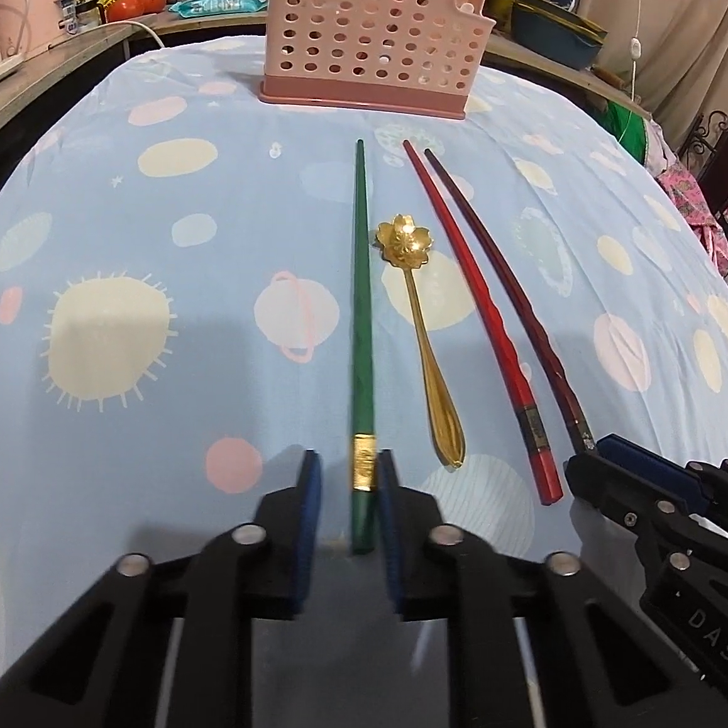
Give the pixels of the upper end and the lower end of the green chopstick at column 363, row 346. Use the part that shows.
column 359, row 139 and column 363, row 553
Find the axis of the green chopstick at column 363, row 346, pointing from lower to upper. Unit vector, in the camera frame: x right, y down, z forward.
x=-0.01, y=-0.87, z=0.49
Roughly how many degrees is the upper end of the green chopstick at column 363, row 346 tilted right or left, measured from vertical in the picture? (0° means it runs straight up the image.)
0°
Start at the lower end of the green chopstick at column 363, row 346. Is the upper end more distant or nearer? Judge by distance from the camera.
More distant
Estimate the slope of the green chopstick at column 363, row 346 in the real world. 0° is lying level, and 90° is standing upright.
0°
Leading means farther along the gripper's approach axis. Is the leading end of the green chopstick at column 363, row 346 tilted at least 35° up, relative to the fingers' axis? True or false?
True
